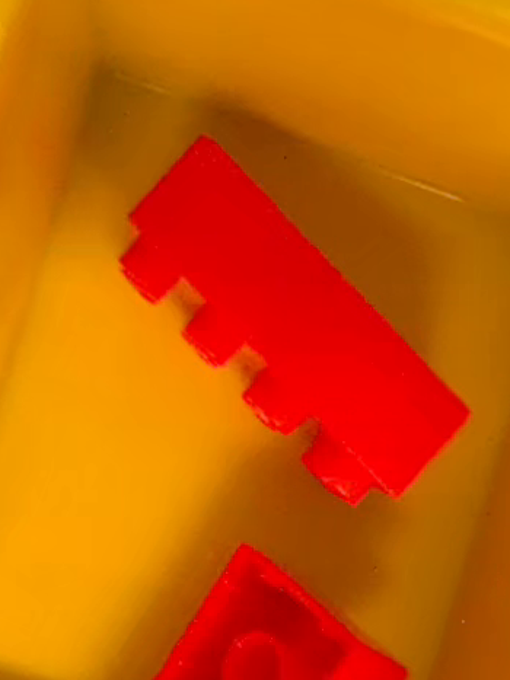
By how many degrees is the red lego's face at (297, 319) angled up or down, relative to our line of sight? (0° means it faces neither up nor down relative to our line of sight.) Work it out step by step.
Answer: Normal (right, down, forward): (0.03, 0.04, -1.00)
Result: 1° down
